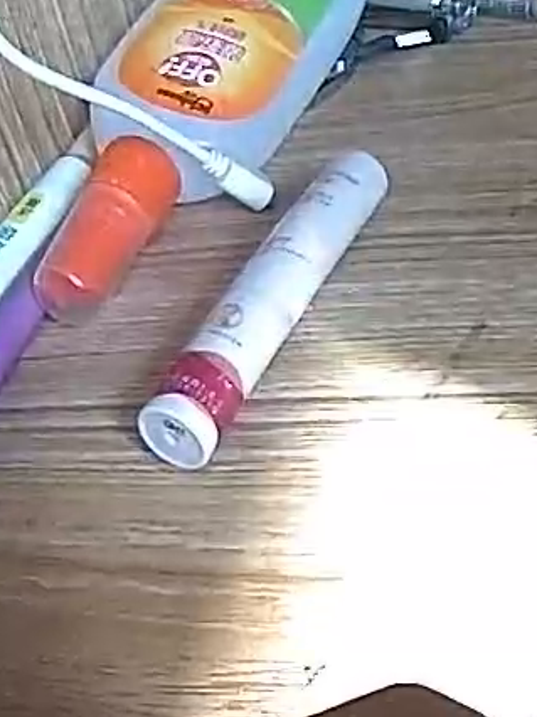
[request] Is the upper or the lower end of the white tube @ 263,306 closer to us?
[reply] lower
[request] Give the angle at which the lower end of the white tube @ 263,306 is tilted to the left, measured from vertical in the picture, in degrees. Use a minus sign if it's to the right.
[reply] 35
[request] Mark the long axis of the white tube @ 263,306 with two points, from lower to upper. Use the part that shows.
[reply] 164,461 and 373,157
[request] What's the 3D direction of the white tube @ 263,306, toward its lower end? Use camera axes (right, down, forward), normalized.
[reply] [-0.44, 0.66, -0.60]
